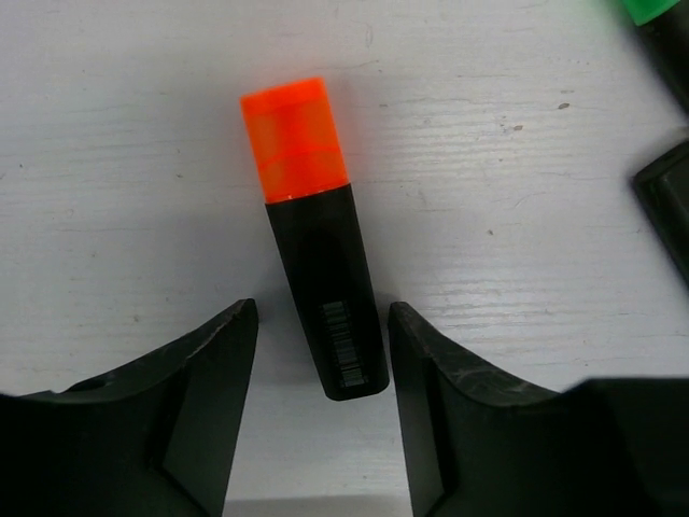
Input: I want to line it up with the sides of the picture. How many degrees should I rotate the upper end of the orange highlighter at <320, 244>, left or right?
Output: Turn it 14° right
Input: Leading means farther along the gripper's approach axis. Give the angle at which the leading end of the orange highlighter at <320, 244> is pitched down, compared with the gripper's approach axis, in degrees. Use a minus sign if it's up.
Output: -55
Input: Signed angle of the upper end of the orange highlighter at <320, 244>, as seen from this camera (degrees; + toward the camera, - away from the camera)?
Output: 14
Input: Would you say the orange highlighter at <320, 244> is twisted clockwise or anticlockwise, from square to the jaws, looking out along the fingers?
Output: Anticlockwise
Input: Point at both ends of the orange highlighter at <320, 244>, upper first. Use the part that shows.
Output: <281, 86> and <357, 397>
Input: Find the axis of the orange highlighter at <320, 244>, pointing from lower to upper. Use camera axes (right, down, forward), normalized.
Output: (-0.22, -0.94, -0.25)
